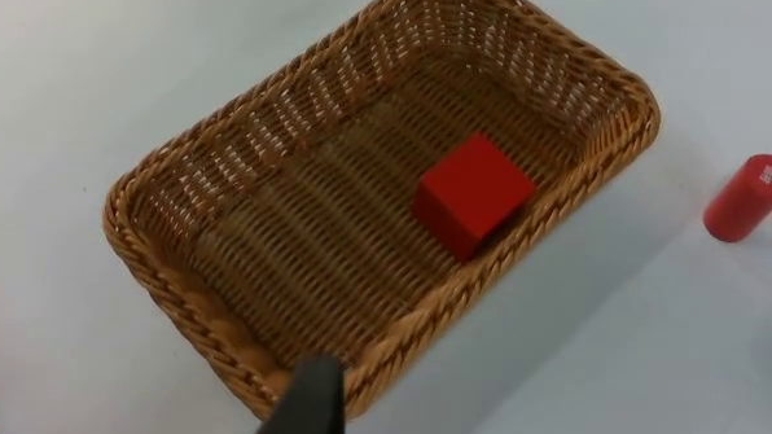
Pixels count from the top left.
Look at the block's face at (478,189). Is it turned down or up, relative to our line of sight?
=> Up
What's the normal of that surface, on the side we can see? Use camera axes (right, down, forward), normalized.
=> (0.04, -0.45, -0.89)
